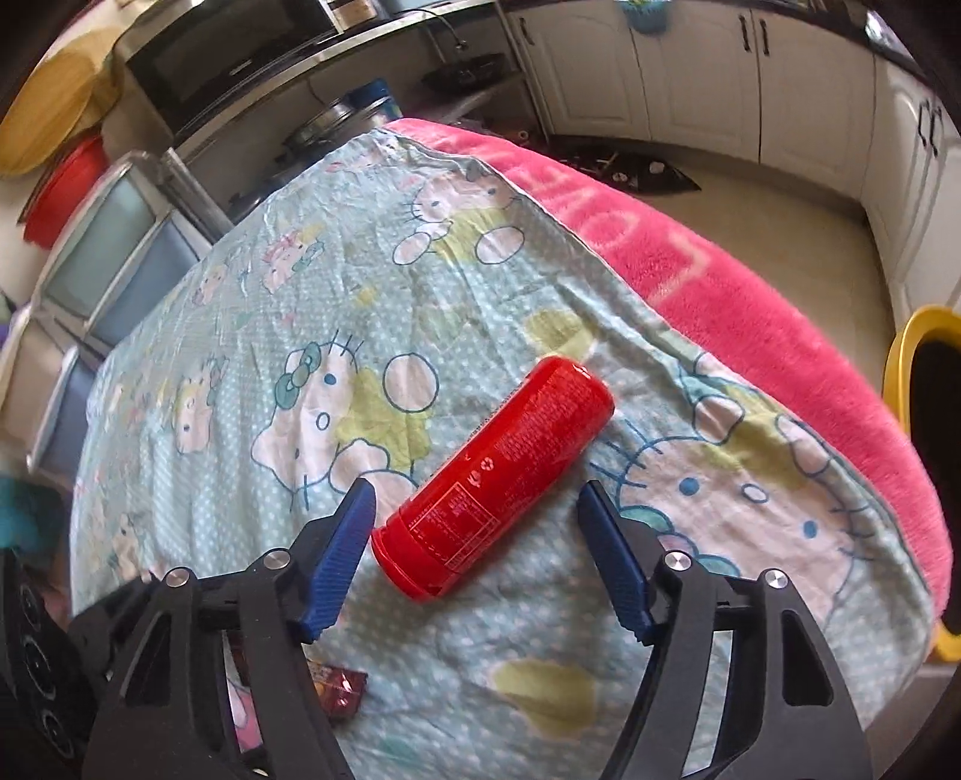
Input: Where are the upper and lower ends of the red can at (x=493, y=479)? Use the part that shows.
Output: (x=586, y=368) and (x=394, y=585)
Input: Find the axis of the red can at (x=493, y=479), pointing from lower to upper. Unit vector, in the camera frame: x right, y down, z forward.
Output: [0.66, -0.73, 0.18]
